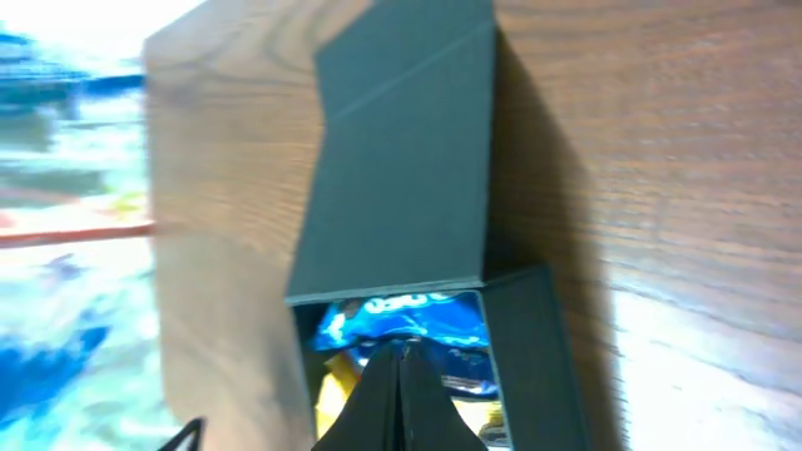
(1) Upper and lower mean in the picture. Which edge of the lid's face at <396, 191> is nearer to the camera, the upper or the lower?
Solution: Lower
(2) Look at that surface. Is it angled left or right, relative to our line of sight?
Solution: Left
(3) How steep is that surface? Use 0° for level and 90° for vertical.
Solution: 30°
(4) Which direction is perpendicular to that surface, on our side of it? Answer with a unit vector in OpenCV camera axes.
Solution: (-0.66, -0.40, -0.63)
